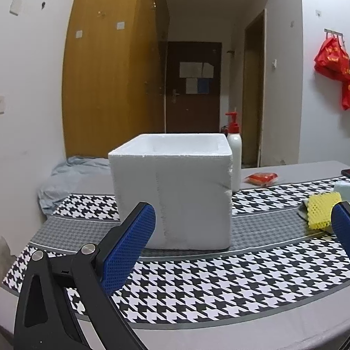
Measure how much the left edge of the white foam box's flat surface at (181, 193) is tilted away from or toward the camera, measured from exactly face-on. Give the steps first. Normal (right, down, forward): x=-0.14, y=0.35, z=-0.93
Result: 7° away from the camera
